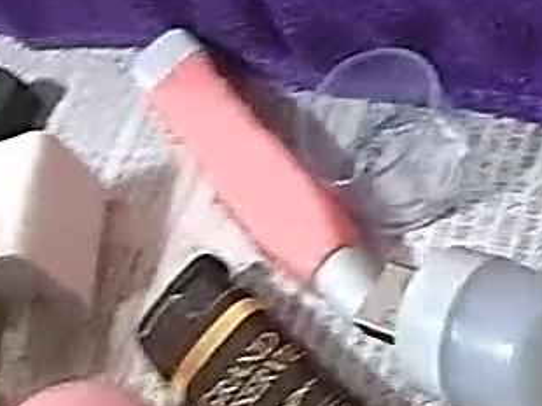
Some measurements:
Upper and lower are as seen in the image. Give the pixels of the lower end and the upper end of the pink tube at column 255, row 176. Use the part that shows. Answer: column 365, row 304 and column 152, row 43
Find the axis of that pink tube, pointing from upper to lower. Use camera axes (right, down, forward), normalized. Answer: x=0.48, y=0.56, z=-0.68
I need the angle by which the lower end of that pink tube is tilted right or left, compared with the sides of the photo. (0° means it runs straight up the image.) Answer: 39 degrees right
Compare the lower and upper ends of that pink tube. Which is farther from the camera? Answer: The upper end
